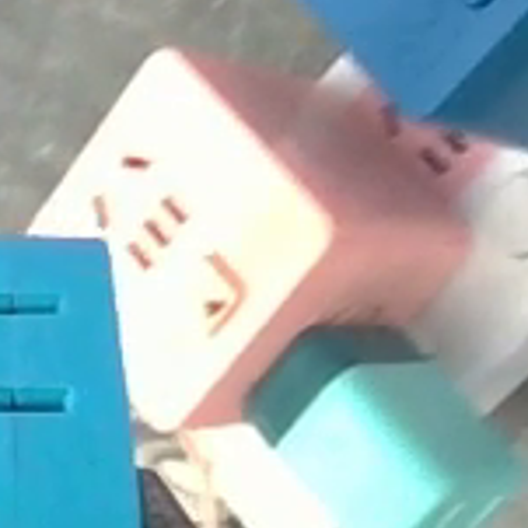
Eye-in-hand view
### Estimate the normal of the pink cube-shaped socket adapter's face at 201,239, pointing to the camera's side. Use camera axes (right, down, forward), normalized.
x=-0.54, y=-0.03, z=-0.84

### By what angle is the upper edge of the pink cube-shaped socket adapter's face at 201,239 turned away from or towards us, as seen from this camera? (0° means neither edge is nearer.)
3° away

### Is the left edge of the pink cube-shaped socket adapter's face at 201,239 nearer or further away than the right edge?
further away

